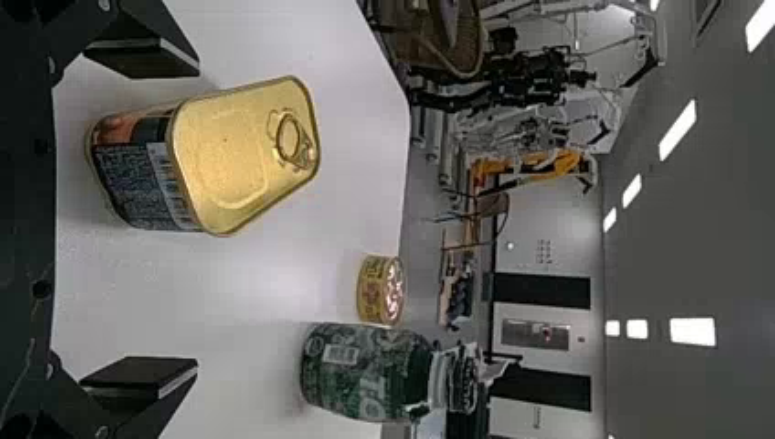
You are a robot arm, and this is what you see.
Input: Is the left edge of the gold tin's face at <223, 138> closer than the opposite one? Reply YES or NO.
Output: YES
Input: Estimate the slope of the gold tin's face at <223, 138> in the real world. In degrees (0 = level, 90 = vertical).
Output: 2 degrees
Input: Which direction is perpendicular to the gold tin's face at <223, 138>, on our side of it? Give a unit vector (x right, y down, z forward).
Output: x=0.94, y=0.02, z=-0.34
